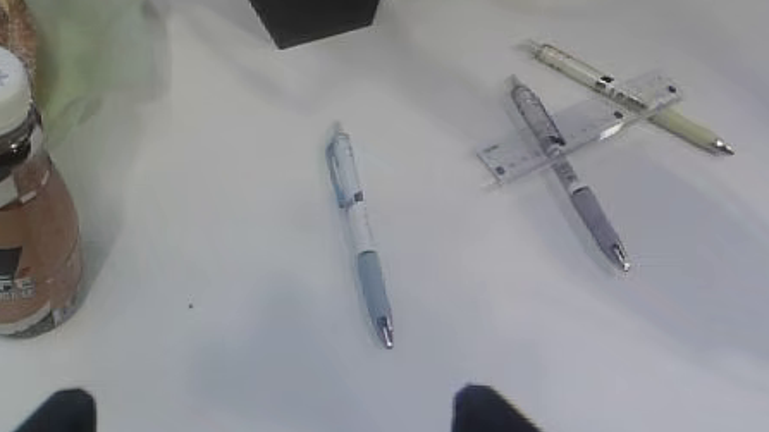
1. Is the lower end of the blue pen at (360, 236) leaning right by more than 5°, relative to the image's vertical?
yes
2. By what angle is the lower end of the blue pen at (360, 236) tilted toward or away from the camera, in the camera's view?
toward by 30°
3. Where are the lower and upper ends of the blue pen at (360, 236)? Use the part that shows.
(388, 348) and (333, 125)
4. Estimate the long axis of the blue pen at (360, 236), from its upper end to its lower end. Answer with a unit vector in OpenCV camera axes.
(0.22, 0.84, -0.50)
